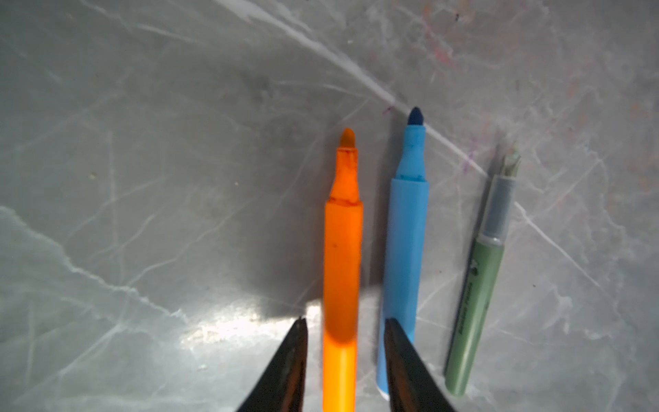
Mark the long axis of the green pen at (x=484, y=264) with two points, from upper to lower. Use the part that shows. (x=514, y=144) and (x=452, y=394)
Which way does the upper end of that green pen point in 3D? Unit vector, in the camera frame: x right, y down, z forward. (0.19, -0.97, -0.13)
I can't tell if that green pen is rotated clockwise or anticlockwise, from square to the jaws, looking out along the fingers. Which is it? clockwise
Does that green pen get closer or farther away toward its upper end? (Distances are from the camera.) closer
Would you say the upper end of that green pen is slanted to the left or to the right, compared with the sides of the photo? to the right
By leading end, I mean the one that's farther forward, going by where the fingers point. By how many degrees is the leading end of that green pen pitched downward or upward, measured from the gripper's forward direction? upward by 69 degrees
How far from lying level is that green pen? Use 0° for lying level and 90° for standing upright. 4 degrees
